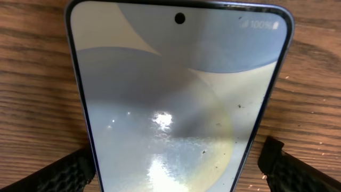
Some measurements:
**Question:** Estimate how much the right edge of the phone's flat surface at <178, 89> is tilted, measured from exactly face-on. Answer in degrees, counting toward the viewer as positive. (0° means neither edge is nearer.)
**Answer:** -3

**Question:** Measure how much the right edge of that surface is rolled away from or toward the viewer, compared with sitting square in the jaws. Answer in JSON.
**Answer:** {"direction": "away", "degrees": 1}

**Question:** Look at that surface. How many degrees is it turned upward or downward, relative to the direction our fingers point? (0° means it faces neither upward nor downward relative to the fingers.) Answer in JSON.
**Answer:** {"direction": "down", "degrees": 4}

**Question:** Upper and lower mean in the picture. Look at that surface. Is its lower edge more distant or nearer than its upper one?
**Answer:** More distant

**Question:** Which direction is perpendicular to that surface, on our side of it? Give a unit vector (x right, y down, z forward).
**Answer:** (0.01, 0.51, -0.86)

